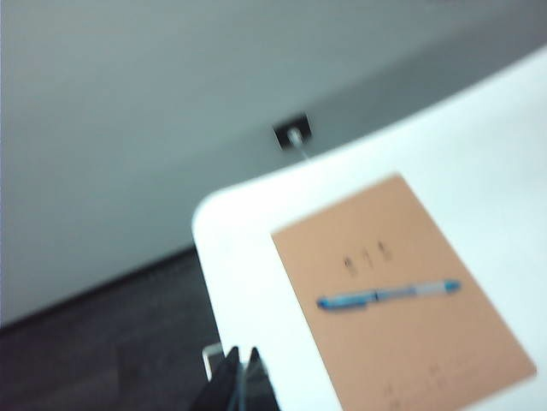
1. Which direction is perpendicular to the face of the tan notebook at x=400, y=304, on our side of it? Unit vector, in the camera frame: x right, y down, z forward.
(-0.26, -0.49, -0.83)
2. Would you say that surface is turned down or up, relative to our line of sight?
Up.
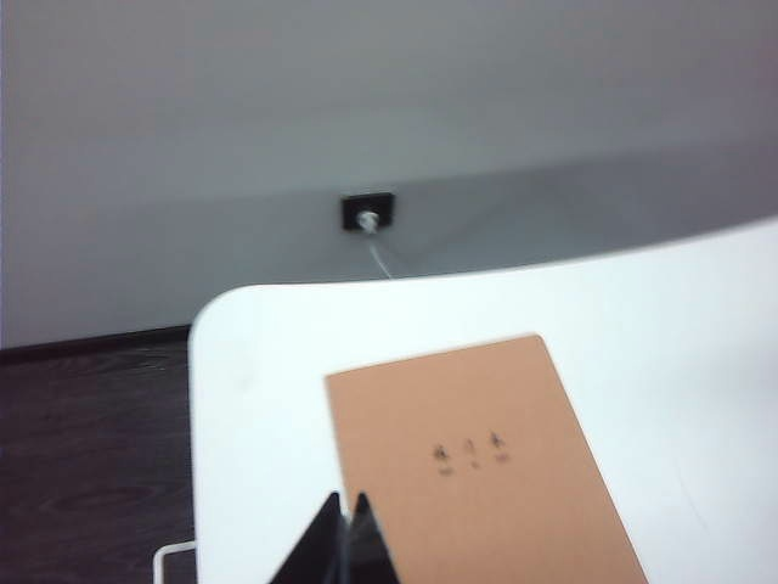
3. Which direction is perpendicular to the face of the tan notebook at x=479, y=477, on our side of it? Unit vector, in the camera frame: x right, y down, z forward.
(0.05, -0.55, -0.83)
